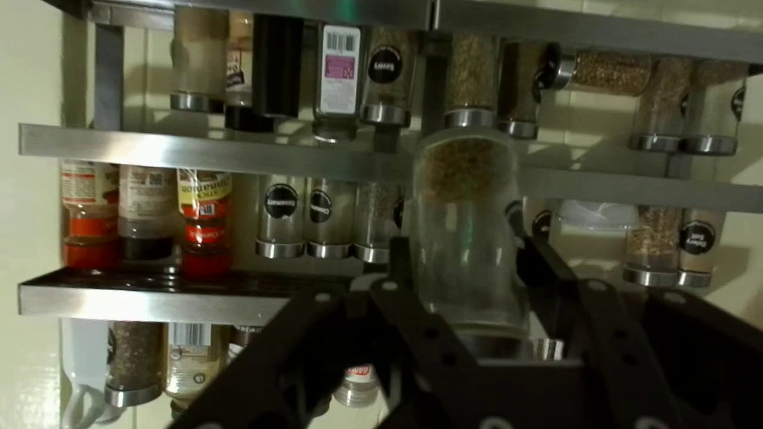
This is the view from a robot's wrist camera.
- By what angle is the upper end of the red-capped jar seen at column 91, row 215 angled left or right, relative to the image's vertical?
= 4° left
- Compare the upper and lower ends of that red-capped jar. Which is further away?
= lower
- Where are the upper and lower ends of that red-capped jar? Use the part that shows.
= column 87, row 159 and column 95, row 269
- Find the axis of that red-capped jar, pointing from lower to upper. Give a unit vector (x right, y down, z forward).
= (0.05, -0.98, -0.19)
